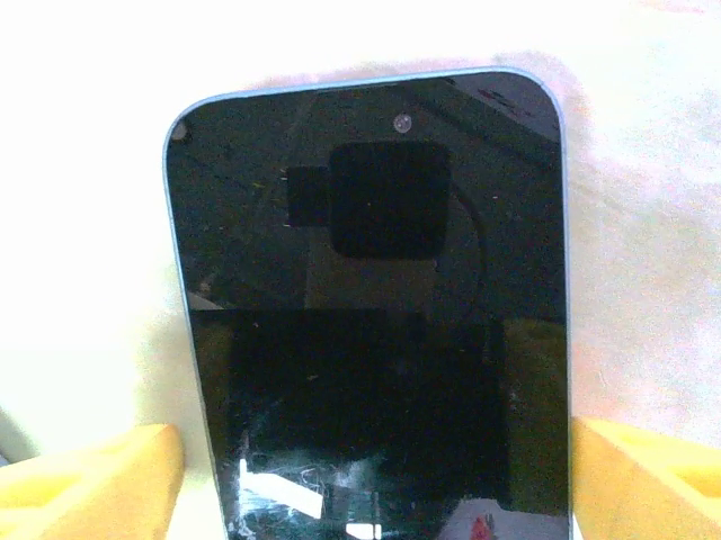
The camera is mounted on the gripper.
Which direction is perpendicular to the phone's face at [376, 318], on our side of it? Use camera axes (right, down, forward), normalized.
x=-0.02, y=0.15, z=-0.99
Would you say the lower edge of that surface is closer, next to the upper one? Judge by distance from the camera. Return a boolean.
false
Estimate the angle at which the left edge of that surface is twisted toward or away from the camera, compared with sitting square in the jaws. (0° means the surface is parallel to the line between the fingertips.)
0 deg
